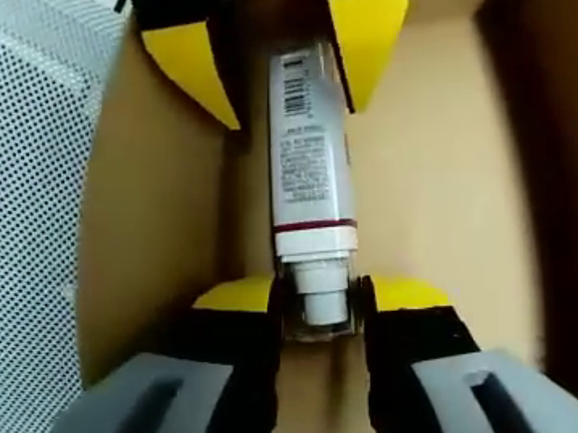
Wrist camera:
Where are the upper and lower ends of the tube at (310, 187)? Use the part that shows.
(299, 45) and (324, 327)
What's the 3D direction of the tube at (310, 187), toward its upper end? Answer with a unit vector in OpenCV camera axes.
x=-0.07, y=-0.99, z=0.14
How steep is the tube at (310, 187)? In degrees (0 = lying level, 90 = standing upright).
3°.
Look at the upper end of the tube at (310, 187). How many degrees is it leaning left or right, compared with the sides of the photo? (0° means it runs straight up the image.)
Left by 5°.
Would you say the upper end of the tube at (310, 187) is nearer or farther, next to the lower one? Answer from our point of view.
Farther.
